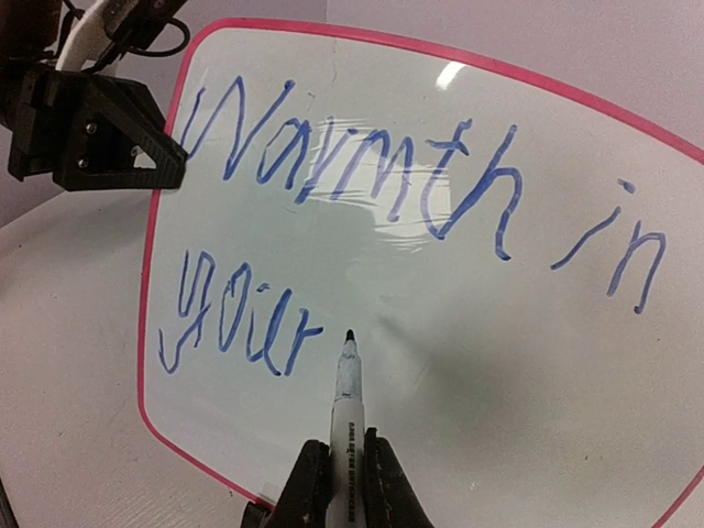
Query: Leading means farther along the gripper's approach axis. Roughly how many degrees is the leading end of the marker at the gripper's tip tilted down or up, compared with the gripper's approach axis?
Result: down by 6°
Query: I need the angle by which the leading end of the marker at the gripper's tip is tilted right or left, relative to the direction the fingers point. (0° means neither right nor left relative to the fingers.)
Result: right by 1°
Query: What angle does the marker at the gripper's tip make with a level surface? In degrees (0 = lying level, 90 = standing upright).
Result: 26°
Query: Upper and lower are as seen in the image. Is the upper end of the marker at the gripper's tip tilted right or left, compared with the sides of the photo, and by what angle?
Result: right by 1°
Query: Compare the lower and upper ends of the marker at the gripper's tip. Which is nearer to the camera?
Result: lower
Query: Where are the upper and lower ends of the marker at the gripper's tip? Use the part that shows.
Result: (349, 330) and (346, 527)
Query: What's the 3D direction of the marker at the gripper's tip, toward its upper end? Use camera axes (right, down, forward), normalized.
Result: x=0.00, y=-0.35, z=0.94
